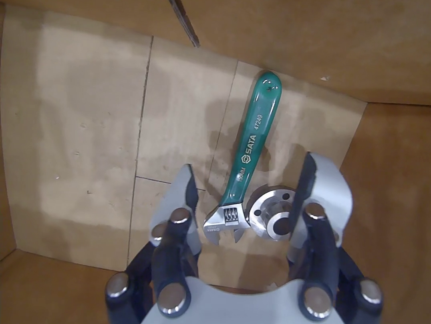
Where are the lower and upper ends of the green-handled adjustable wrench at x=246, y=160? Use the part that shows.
x=219, y=245 and x=272, y=72
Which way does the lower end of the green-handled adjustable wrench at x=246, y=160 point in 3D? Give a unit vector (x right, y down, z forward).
[-0.23, 0.91, 0.34]
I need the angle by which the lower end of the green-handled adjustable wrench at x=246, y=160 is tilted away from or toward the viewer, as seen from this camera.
away by 21°
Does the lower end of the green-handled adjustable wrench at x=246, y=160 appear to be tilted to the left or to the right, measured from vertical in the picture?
left
